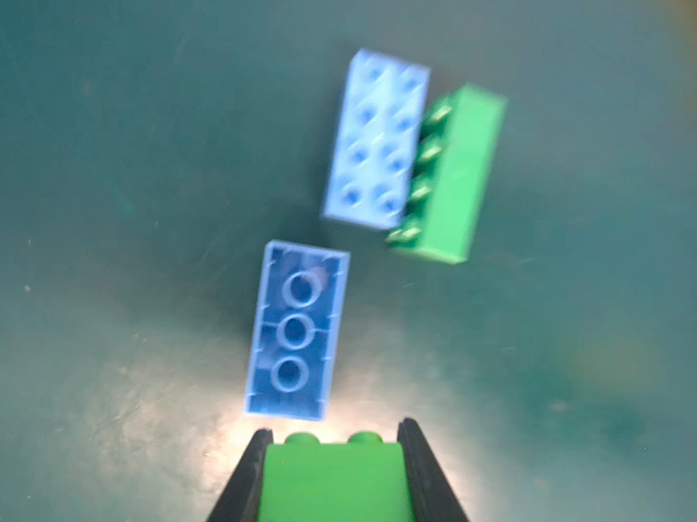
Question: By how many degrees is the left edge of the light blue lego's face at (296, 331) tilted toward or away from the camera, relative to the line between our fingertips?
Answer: 8° toward.

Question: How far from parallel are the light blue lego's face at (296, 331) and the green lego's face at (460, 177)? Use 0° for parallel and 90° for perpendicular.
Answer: 3°.

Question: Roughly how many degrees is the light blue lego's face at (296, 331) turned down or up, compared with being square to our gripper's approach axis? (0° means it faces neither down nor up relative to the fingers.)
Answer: 28° up.

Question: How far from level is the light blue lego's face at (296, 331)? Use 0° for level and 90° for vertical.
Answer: 2°.

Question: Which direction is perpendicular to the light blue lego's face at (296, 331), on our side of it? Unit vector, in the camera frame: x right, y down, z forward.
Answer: (0.21, 0.03, -0.98)

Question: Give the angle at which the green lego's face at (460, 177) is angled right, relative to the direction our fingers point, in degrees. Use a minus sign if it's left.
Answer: 6

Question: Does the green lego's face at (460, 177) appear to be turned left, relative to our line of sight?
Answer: No.

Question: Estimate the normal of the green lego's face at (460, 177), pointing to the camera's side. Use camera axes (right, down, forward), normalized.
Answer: (0.17, 0.05, -0.98)

